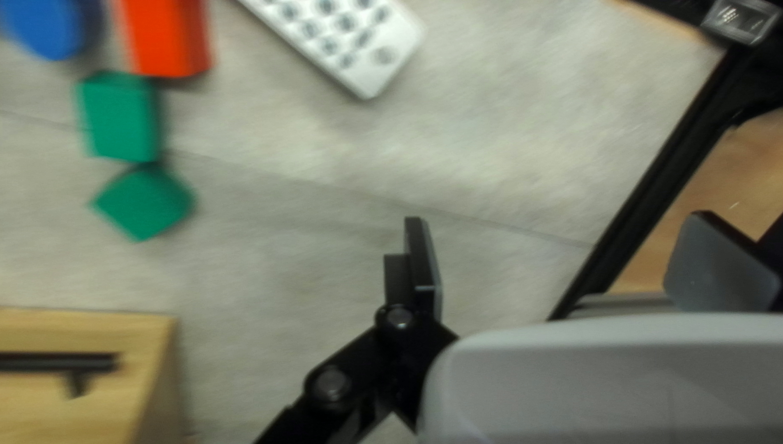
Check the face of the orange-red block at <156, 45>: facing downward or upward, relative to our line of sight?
downward
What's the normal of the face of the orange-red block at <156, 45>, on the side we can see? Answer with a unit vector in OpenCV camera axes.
(0.14, 0.57, -0.81)
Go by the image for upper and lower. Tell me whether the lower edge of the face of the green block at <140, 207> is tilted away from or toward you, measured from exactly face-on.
away from me
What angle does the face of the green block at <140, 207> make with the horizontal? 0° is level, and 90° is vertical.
2°
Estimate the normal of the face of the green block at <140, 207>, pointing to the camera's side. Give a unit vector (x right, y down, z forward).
(0.14, 0.55, -0.83)
